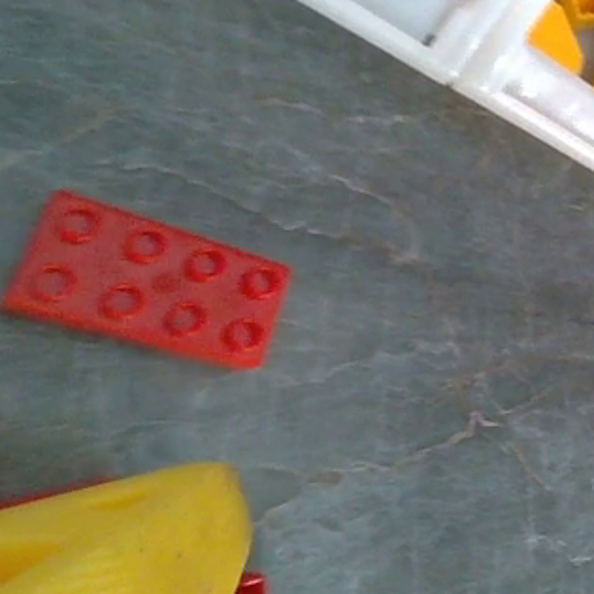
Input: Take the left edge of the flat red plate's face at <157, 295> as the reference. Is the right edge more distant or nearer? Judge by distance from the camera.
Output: more distant
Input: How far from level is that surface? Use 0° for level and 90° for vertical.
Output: 1°
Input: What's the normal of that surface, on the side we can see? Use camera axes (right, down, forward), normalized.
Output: [0.34, -0.11, -0.93]
